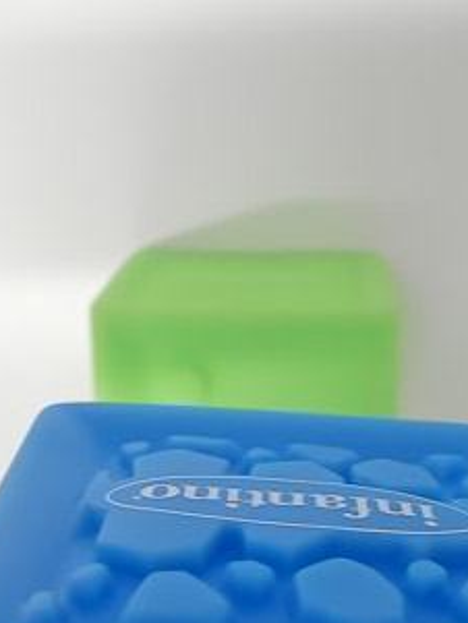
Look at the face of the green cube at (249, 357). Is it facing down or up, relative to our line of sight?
Down.
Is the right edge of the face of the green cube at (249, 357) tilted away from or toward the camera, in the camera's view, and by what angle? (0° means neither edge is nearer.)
2° toward.
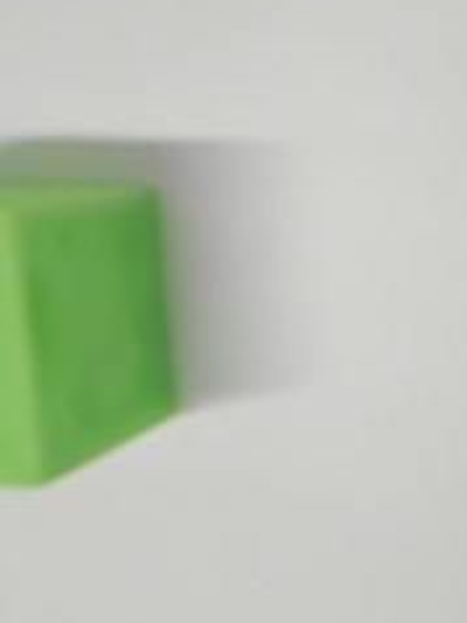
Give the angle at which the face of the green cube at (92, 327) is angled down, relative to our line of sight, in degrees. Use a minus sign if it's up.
5
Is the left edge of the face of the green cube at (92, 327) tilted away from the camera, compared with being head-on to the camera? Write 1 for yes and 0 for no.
0
